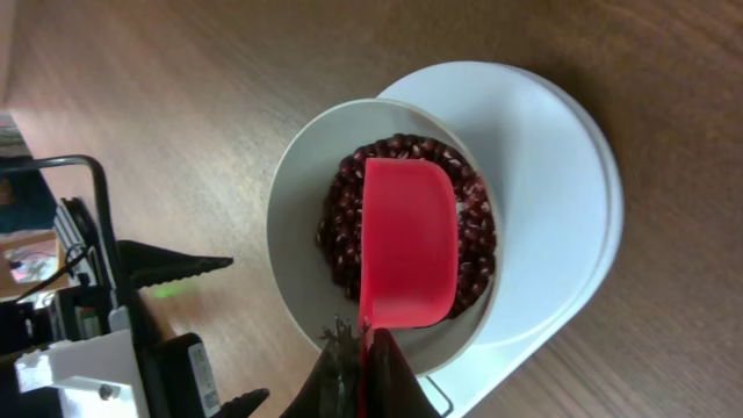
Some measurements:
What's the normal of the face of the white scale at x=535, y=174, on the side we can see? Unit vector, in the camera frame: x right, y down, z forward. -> [-0.52, 0.05, -0.86]
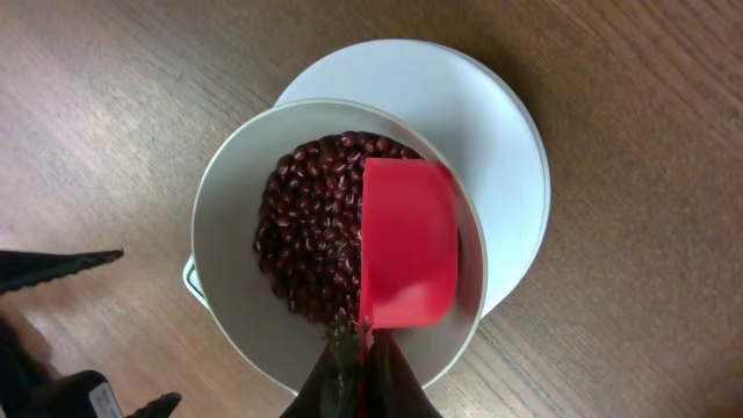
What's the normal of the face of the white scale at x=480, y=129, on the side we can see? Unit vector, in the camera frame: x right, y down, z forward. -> [-0.28, 0.18, -0.94]
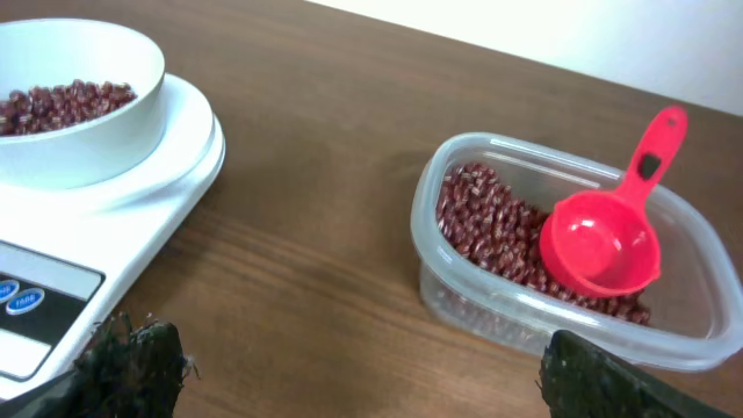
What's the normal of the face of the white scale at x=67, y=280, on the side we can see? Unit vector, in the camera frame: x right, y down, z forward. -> [0.16, -0.58, -0.80]
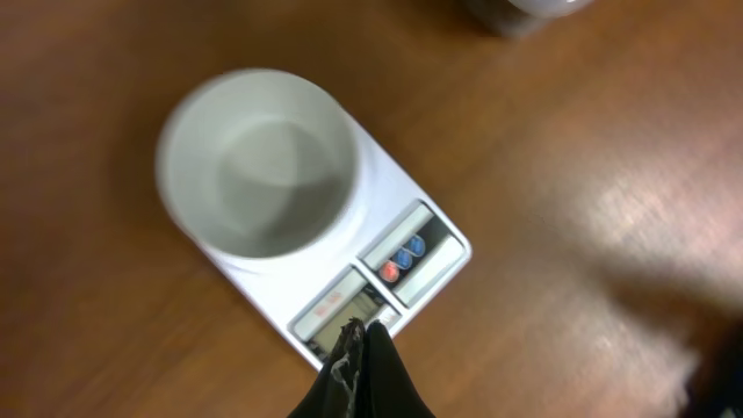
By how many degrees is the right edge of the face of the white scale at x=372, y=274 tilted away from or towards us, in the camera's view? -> away from us by 8°
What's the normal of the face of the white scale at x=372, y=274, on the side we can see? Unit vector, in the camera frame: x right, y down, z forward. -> [0.13, -0.06, -0.99]
